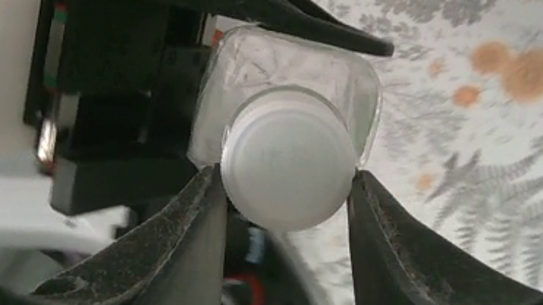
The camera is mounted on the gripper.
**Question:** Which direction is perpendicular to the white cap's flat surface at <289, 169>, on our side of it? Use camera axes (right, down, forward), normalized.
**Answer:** [0.04, 0.18, -0.98]

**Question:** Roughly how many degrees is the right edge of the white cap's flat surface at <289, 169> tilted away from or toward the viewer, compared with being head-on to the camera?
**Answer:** Away from the viewer by 4°

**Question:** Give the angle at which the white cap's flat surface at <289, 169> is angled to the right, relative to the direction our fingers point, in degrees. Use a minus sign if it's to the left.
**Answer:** 7

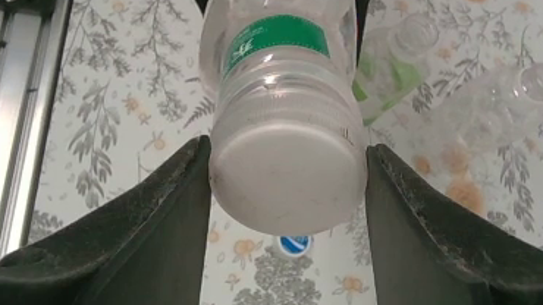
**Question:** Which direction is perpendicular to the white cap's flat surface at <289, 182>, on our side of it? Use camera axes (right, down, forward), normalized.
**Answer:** [-0.04, 0.60, -0.80]

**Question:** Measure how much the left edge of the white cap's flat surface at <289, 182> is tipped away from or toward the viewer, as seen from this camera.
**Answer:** Away from the viewer by 1°

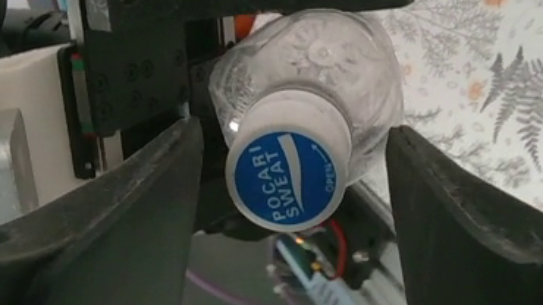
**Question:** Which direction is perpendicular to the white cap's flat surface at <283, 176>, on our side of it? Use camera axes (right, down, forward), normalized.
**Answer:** [-0.14, 0.37, -0.92]

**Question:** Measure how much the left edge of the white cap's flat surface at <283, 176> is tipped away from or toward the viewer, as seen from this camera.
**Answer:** Away from the viewer by 8°

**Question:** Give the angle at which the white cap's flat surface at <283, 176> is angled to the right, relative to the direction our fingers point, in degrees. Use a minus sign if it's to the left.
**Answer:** -7

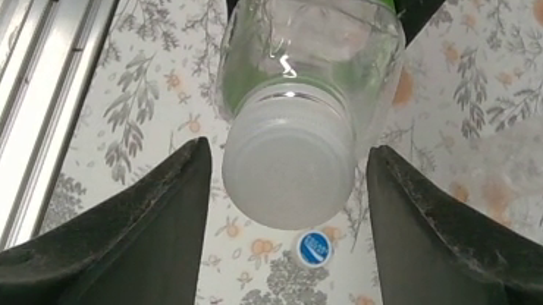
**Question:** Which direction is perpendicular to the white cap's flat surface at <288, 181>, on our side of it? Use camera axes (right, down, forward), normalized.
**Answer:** [-0.01, 0.51, -0.86]

